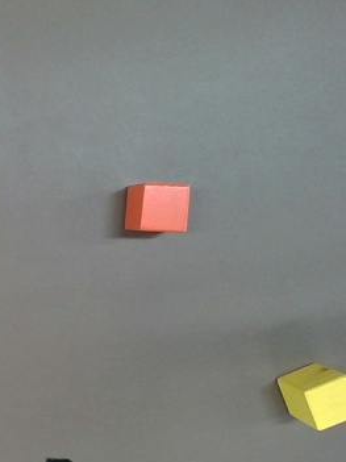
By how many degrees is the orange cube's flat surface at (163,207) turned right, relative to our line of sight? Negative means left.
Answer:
24
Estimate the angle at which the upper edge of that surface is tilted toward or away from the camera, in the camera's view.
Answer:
away by 3 deg
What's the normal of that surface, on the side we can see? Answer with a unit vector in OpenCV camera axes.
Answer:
[0.42, -0.01, -0.91]
